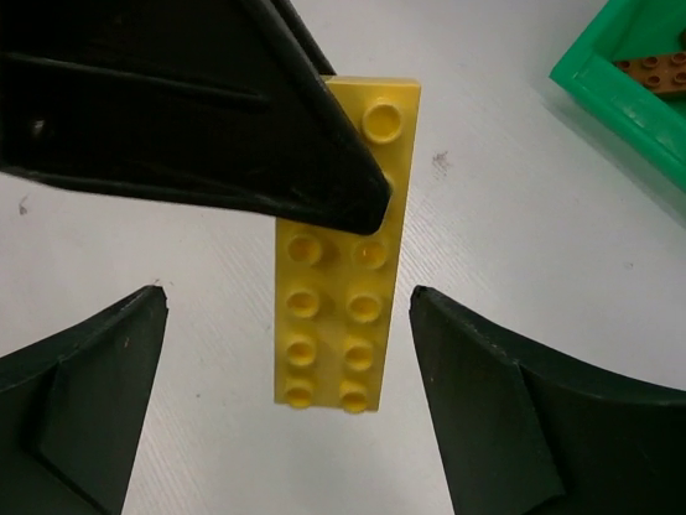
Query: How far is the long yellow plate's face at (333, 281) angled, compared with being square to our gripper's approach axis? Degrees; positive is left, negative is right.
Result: 5
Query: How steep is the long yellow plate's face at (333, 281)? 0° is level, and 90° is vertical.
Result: 42°
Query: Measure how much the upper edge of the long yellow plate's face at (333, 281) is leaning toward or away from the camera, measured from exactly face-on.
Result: 28° toward
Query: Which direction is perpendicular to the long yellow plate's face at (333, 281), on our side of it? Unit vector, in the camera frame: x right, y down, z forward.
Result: [0.01, 0.42, -0.91]
